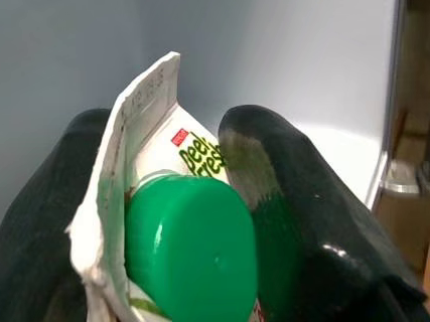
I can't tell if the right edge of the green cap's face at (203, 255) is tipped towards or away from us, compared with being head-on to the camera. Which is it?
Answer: Away
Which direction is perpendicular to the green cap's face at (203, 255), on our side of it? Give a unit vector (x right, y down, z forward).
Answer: (0.58, -0.08, -0.81)
